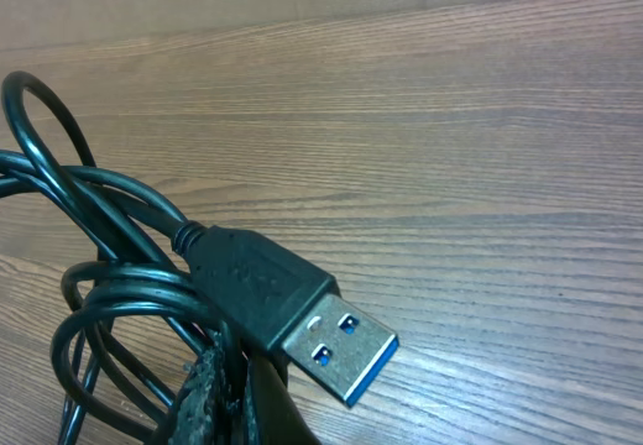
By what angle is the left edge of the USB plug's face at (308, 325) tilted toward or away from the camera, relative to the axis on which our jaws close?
away by 18 degrees

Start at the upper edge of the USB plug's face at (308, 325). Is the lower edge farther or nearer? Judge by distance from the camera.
nearer

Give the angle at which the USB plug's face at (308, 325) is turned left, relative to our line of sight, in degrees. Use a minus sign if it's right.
11

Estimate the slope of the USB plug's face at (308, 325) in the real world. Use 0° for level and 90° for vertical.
3 degrees

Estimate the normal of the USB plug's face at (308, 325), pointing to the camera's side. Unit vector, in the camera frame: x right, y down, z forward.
x=-0.15, y=-0.56, z=-0.81

